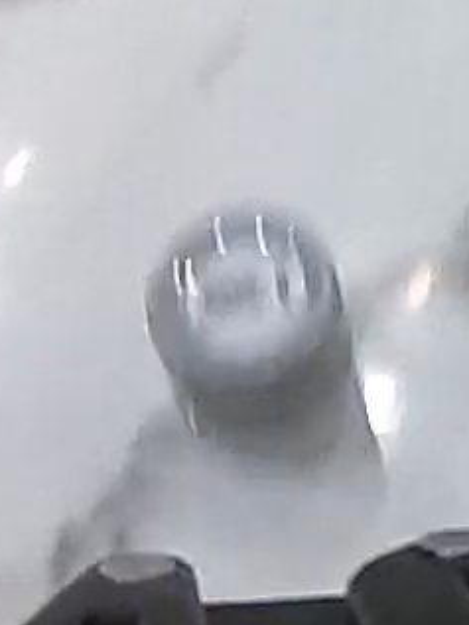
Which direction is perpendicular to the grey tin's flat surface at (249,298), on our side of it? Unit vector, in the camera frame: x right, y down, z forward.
(-0.25, -0.60, -0.76)
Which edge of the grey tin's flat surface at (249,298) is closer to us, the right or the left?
right
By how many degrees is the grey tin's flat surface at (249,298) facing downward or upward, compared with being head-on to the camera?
up by 38 degrees
